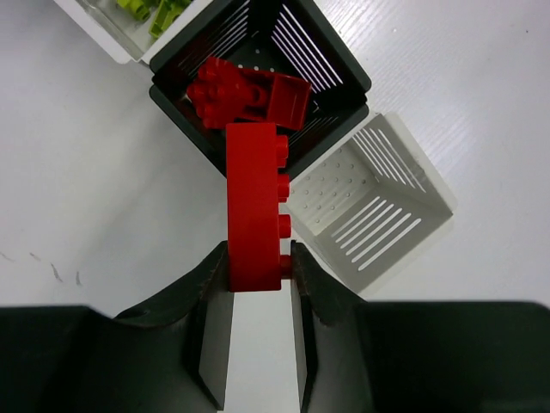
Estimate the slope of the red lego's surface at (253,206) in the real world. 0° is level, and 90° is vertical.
16 deg
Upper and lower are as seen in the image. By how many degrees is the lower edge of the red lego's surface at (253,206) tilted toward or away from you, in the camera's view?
toward by 1 deg
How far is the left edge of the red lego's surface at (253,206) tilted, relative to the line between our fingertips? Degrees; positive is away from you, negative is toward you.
-1
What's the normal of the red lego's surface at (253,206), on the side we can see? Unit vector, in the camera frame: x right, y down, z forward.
(0.02, -0.03, -1.00)
